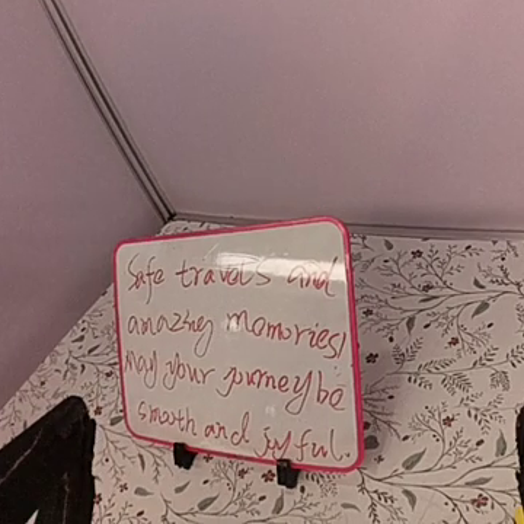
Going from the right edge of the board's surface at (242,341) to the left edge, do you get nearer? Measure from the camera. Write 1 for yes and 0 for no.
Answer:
0
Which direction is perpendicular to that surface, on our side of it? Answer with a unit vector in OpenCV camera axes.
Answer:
(-0.52, 0.00, -0.85)
